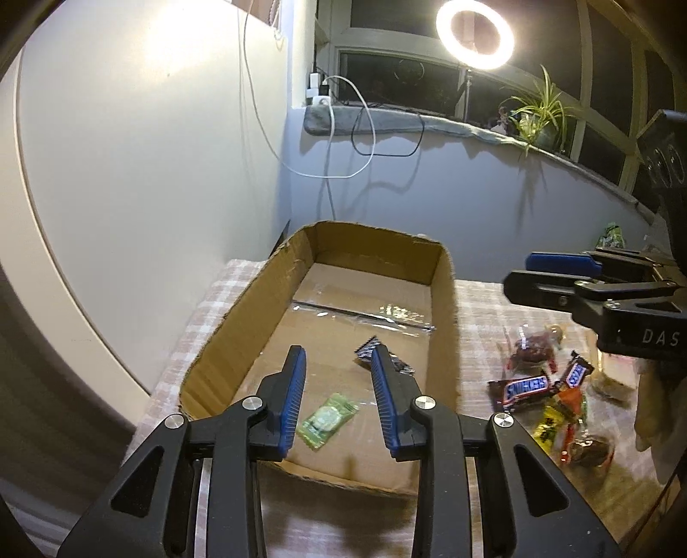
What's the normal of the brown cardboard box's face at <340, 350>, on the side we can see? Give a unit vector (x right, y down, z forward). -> x=0.05, y=-0.78, z=-0.62
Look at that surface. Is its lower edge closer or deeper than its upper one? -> Closer.
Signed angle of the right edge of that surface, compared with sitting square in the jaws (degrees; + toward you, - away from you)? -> -1
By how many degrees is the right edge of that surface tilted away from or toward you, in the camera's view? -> 3 degrees away from me.
